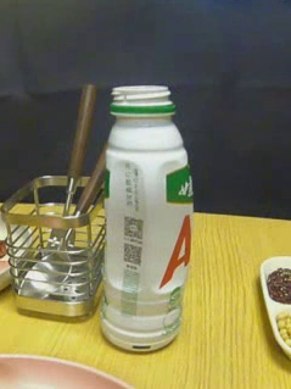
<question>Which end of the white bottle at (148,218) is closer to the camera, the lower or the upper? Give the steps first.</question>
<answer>Ends: upper (138,85); lower (141,352)
Axis, lower to upper (right, down, forward): (-0.01, -0.98, -0.21)
Result: The upper end.</answer>
